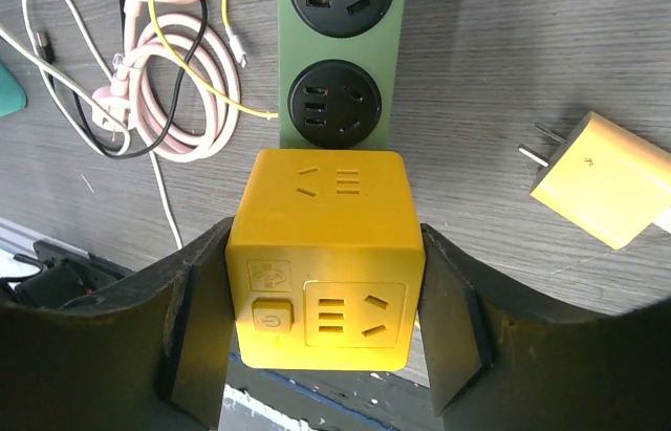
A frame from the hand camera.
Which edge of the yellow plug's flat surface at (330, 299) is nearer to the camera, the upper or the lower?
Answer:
the upper edge
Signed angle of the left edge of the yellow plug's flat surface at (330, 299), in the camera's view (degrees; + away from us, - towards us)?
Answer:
1
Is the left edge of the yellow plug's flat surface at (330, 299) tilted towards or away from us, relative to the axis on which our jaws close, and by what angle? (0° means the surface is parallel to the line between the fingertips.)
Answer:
0 degrees
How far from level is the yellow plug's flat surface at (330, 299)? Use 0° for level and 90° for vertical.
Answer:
30 degrees
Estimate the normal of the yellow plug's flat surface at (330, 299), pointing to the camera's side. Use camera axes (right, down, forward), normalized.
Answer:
[0.00, 0.55, -0.84]
